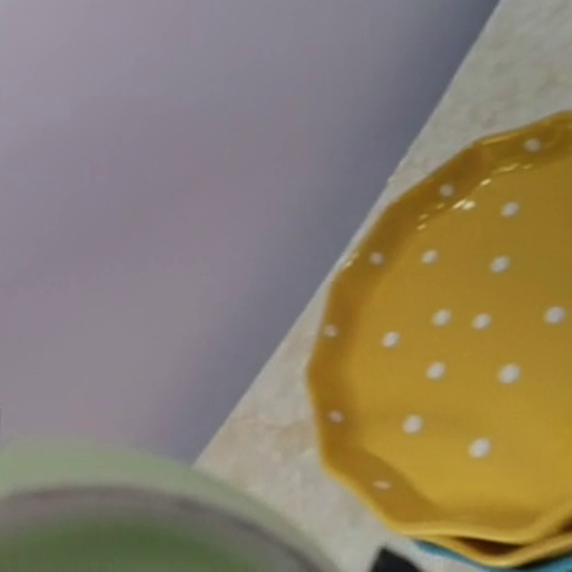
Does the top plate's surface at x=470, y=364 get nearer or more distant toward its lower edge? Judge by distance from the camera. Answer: Nearer.
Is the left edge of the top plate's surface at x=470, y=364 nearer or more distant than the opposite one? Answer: More distant.
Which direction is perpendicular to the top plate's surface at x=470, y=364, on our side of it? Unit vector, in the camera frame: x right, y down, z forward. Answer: x=-0.62, y=-0.52, z=-0.58
